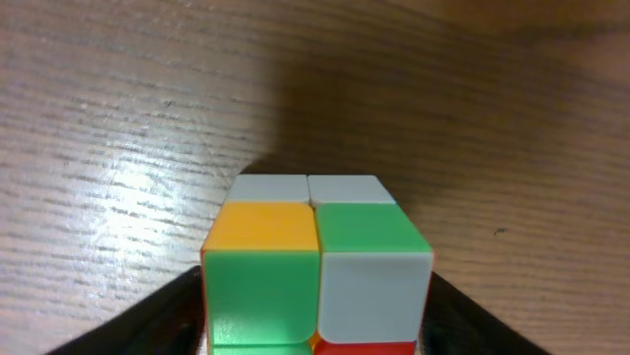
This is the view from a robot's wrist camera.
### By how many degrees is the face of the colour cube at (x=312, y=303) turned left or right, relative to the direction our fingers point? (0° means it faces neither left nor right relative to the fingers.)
4° right

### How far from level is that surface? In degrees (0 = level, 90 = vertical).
1°

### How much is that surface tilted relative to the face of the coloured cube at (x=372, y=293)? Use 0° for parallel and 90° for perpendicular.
0°

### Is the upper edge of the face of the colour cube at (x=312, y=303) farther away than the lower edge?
no

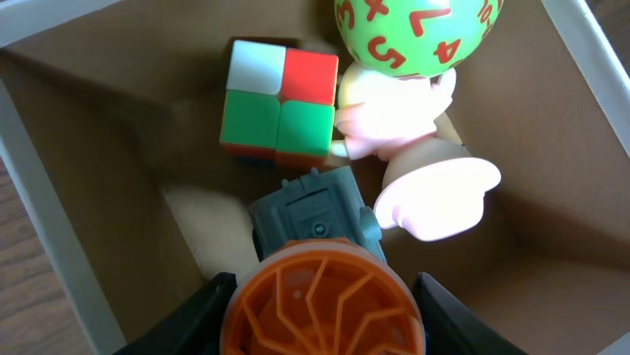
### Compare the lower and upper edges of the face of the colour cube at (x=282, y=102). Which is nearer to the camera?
lower

